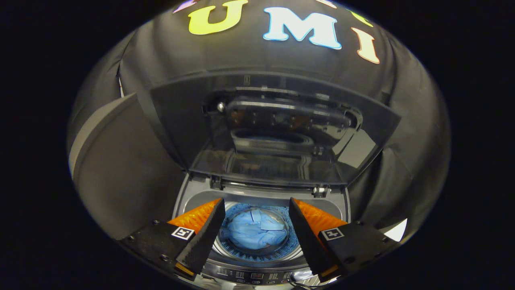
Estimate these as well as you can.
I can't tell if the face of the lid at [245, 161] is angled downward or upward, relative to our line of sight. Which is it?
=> downward
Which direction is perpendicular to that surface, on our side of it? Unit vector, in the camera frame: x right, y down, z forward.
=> x=-0.13, y=0.66, z=-0.74
